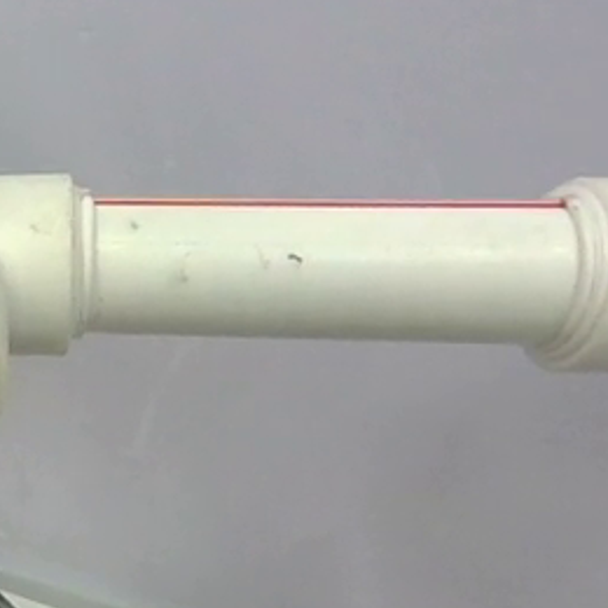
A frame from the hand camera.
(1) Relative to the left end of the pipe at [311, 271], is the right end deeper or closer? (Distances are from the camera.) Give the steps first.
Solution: Ends: right [578, 270]; left [87, 272]
Axis, left to right (right, down, forward): [0.96, 0.03, 0.27]
Result: Deeper.
